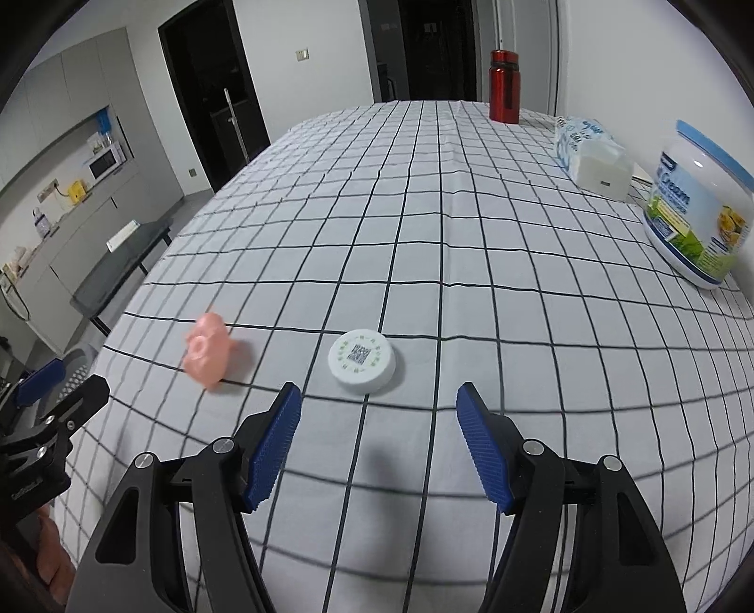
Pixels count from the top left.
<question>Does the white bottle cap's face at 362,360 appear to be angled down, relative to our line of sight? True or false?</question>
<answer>false</answer>
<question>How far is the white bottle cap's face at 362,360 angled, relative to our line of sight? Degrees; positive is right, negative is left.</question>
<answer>-12</answer>
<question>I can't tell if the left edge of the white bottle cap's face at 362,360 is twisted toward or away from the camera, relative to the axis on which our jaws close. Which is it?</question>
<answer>away</answer>
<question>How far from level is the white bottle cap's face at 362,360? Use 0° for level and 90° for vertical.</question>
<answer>3 degrees</answer>
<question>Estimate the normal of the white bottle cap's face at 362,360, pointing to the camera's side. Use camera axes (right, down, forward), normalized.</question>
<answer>x=-0.15, y=-0.62, z=-0.77</answer>
